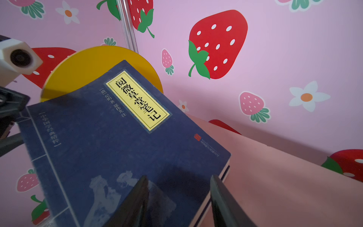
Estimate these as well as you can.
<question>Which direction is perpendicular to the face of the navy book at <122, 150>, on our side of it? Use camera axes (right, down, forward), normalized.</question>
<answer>x=0.08, y=-0.63, z=-0.77</answer>
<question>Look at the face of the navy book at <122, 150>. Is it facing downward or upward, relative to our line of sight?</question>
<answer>Up.</answer>
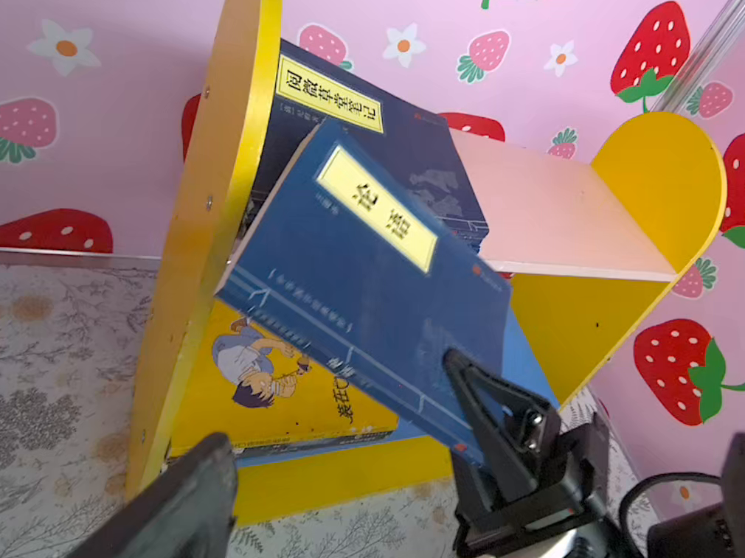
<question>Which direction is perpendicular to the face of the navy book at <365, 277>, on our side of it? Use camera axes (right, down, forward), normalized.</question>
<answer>x=0.62, y=-0.35, z=-0.71</answer>
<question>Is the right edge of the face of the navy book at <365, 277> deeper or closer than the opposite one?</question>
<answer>Deeper.</answer>
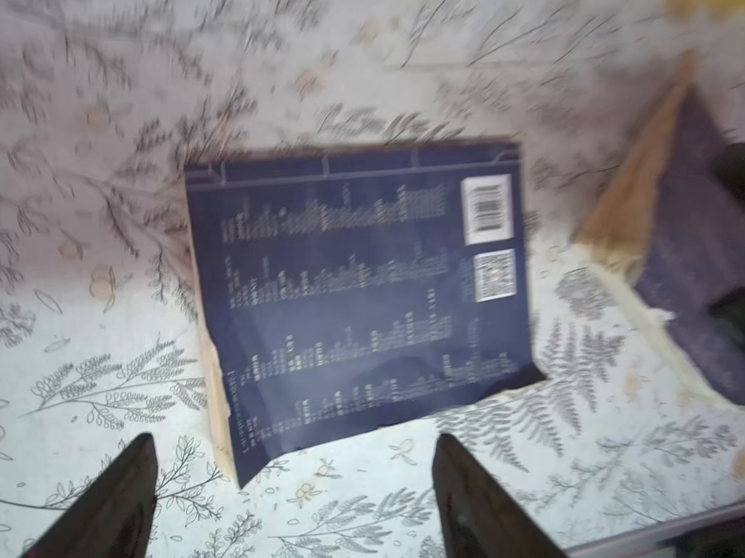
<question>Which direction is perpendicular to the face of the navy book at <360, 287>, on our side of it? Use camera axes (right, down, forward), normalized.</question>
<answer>x=0.46, y=0.12, z=-0.88</answer>
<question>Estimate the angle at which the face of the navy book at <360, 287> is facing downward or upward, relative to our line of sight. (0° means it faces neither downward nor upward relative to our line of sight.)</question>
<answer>Down by 9°.</answer>
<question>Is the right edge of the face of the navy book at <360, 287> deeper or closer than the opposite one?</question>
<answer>Deeper.</answer>
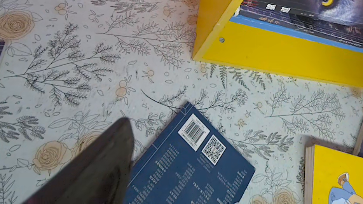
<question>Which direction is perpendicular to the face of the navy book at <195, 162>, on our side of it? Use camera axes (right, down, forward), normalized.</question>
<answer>x=0.19, y=-0.24, z=-0.95</answer>
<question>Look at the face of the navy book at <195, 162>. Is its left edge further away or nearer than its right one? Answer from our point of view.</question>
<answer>Nearer.</answer>
